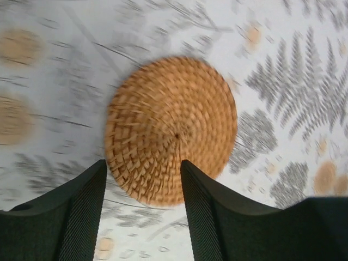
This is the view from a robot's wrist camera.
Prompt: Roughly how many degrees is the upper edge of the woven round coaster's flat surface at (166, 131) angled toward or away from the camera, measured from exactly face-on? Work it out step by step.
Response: Normal (right, down, forward): (0.49, 0.16, -0.86)
Result: 10° toward the camera

